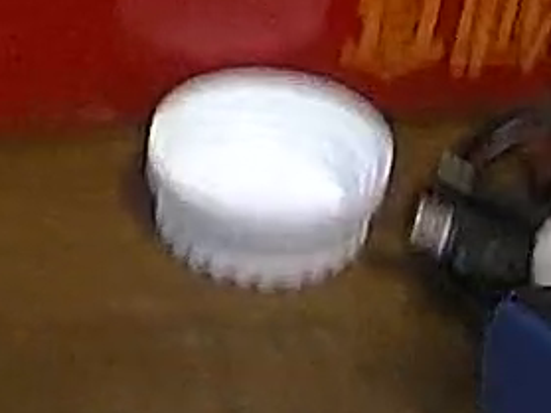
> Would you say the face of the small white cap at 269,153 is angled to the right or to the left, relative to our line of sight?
Right
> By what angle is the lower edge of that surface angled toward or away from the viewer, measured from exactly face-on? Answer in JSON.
{"direction": "toward", "degrees": 50}
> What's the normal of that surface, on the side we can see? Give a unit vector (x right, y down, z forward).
(0.14, -0.74, -0.66)
